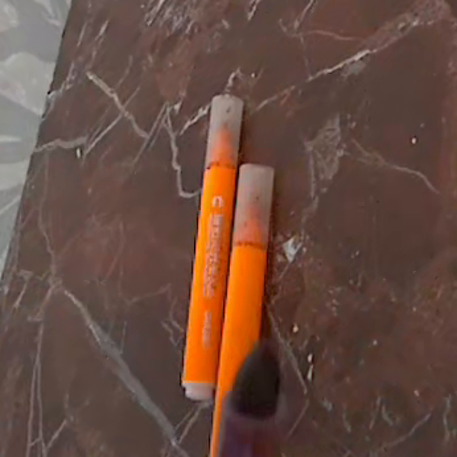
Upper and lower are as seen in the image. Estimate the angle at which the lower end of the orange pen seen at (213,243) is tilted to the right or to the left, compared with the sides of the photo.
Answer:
6° to the left
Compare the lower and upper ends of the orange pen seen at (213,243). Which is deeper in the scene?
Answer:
the upper end
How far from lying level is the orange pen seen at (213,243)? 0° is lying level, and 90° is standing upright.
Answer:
1°
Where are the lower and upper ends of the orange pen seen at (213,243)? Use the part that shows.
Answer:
(197,399) and (228,95)
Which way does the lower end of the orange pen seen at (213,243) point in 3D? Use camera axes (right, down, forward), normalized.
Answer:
(-0.09, 0.94, -0.34)
